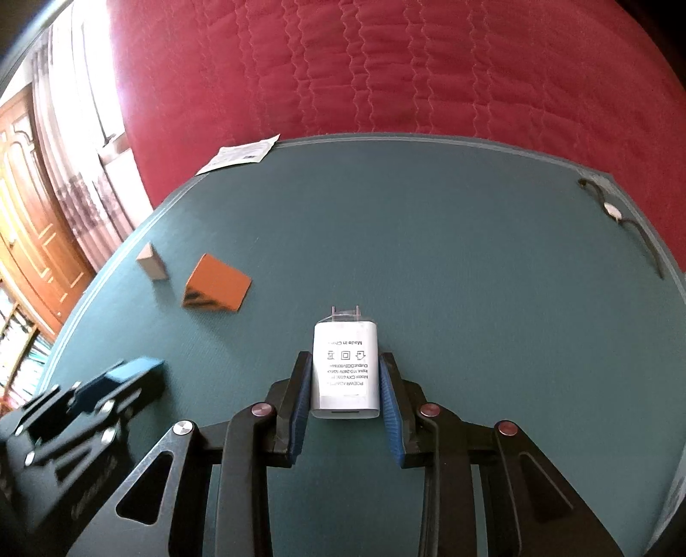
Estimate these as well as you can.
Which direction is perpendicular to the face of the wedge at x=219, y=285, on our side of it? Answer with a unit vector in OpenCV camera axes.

[0.60, -0.46, -0.66]

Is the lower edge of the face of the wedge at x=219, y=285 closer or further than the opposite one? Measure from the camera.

Closer

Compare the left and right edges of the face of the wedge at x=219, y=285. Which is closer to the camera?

Left

